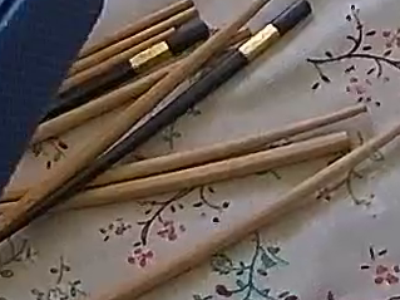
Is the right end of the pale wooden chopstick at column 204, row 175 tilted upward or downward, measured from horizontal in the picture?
Upward
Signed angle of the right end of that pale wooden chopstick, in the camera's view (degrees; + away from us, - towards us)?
-14
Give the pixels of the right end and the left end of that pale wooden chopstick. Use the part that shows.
column 352, row 136 and column 54, row 202
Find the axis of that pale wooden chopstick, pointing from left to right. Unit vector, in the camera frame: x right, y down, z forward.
(0.94, -0.26, -0.22)
